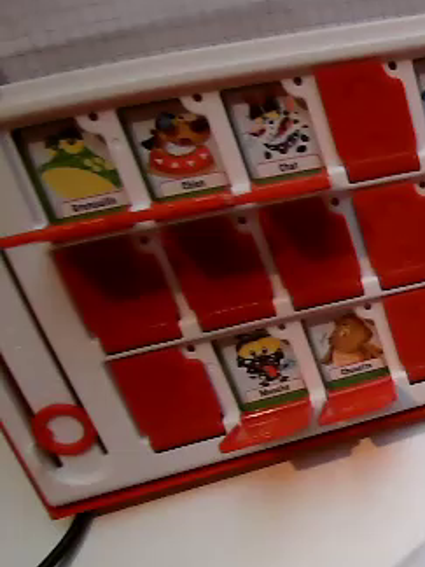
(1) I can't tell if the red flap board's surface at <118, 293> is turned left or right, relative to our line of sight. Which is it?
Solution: left
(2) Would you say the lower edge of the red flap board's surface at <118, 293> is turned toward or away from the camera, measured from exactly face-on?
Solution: away from the camera
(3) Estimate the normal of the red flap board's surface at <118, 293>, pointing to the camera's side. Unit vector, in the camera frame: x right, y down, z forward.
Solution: (-0.19, 0.19, -0.96)
